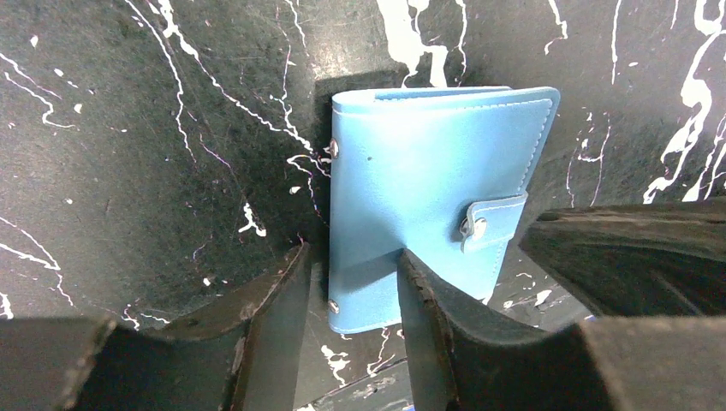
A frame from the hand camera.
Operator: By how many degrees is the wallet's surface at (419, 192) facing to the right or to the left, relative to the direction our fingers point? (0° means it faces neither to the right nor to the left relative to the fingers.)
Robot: 18° right
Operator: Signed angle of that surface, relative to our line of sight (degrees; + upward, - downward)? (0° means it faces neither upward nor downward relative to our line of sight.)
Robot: -36
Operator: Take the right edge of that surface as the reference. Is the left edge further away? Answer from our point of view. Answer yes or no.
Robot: no
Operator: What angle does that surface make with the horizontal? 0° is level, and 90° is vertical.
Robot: 2°
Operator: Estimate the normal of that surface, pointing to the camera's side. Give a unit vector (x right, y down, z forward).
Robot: (0.31, 0.55, -0.77)
